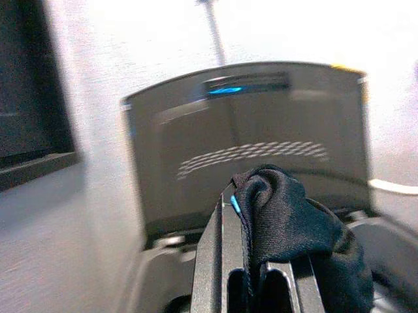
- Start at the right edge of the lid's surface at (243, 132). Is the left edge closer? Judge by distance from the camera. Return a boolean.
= True
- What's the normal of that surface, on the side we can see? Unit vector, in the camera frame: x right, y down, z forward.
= x=0.13, y=0.15, z=-0.98
